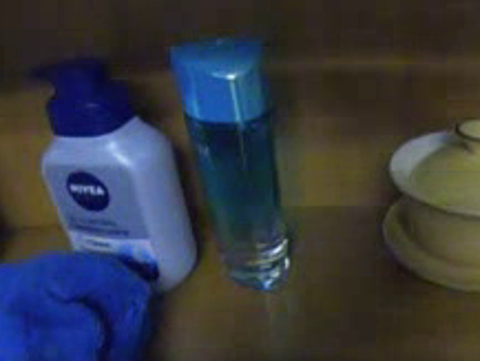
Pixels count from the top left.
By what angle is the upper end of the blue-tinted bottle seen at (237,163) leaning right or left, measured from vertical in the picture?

Left by 11°.

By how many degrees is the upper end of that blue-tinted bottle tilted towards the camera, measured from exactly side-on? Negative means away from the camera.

34

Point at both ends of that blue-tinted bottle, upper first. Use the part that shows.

(215,39) and (263,288)

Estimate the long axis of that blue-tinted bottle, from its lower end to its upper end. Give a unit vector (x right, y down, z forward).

(-0.15, -0.81, -0.56)

